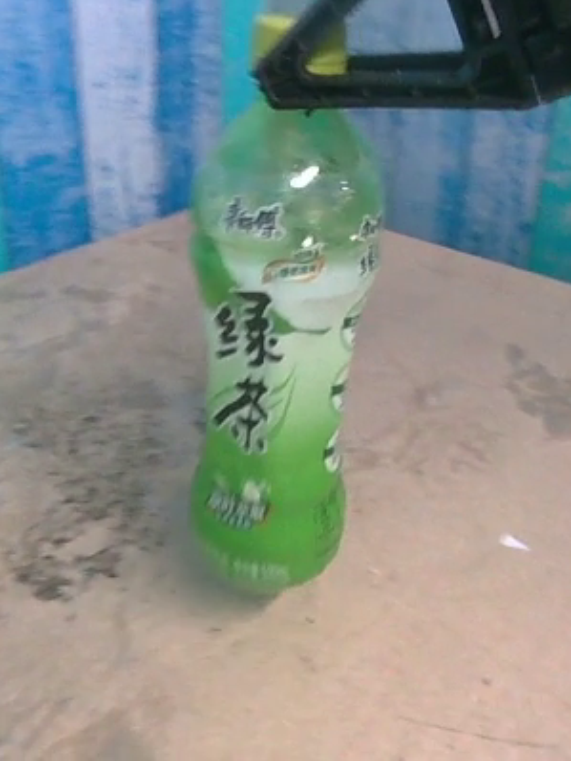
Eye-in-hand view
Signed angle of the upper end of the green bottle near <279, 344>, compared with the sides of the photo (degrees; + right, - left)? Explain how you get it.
Ends: upper <293, 102>; lower <264, 593>
Result: 3

